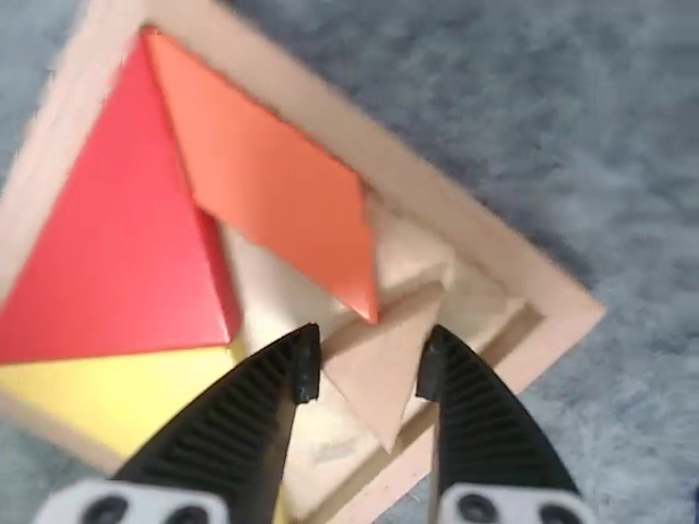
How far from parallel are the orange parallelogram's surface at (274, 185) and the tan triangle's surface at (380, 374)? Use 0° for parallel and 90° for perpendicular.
4°

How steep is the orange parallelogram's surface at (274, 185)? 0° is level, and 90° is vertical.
3°

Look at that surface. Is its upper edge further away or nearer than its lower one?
Nearer

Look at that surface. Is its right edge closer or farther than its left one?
Closer

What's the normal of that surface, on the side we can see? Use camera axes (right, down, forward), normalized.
[-0.15, 0.42, -0.90]

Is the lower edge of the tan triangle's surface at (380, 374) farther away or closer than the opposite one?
Farther away

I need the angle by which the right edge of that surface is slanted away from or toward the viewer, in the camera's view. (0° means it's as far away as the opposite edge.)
4° toward the viewer

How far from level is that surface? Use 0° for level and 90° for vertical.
4°

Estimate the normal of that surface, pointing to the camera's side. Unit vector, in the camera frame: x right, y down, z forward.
[-0.12, 0.36, -0.92]

